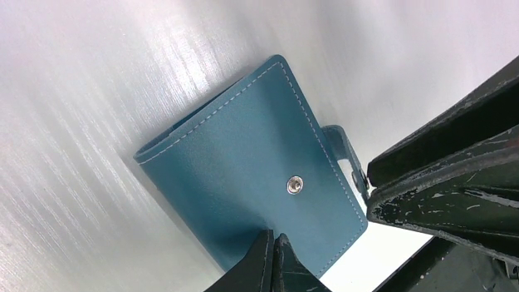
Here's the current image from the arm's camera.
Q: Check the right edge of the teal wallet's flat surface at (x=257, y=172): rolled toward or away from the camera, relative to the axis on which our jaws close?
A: Away
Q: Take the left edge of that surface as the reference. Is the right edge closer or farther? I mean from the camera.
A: Farther
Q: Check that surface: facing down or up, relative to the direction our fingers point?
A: Up
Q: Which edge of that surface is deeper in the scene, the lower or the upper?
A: Lower
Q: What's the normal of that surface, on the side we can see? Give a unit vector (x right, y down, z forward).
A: [0.43, 0.08, -0.90]
